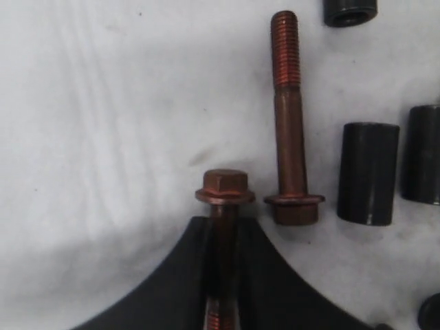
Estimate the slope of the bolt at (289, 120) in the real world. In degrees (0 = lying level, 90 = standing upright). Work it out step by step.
Ends: lower (293, 225); upper (284, 11)
Axis, upper to lower (right, down, forward): (0.03, 1.00, -0.04)
Up: (0.06, 0.05, -1.00)
Result: 5°
